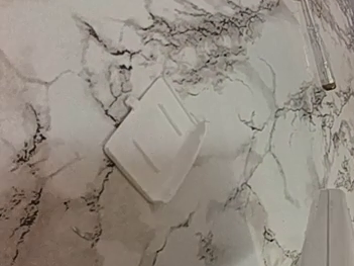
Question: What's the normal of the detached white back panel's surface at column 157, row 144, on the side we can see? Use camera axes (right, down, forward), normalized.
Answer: (0.71, -0.19, -0.68)

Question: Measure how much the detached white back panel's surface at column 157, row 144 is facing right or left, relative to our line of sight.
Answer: Right by 43°

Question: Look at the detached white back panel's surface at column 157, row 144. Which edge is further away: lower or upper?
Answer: The upper edge

